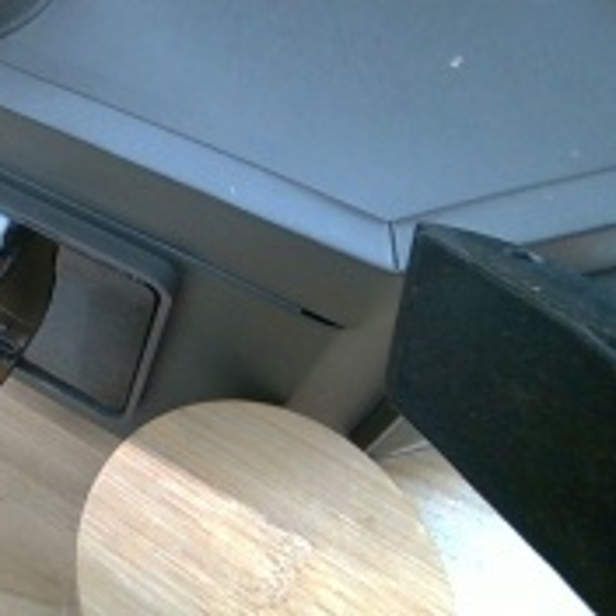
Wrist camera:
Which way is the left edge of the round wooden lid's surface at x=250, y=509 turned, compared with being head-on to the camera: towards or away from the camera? towards
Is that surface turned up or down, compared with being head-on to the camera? up
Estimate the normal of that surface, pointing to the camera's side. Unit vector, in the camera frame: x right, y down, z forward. x=0.28, y=-0.47, z=-0.84
